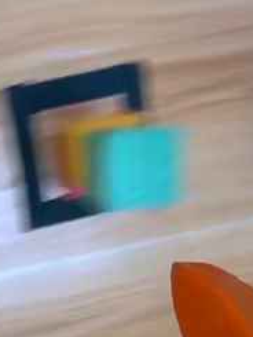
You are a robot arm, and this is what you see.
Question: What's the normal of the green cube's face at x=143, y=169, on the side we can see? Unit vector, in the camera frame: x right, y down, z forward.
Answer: [0.33, 0.02, -0.94]

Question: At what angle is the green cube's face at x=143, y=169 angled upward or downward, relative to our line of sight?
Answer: down by 2°

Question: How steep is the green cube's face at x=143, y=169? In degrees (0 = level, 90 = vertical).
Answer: 5°

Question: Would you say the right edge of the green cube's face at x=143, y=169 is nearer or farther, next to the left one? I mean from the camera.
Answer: farther

